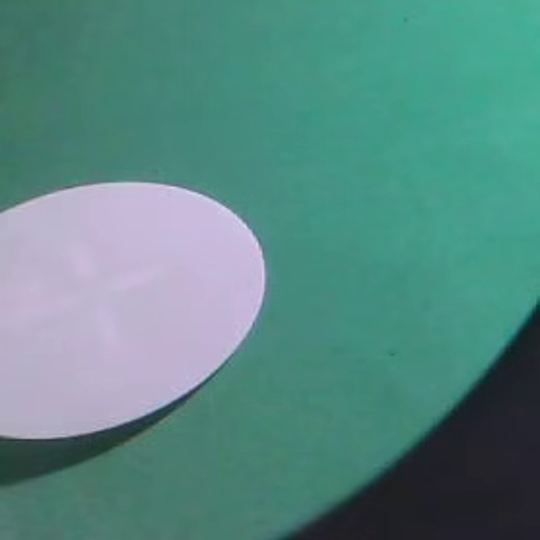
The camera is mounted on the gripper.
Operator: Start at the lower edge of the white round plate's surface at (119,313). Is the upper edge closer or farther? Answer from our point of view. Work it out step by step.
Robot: Normal (right, down, forward): (-0.11, -0.66, -0.74)
Result: Farther
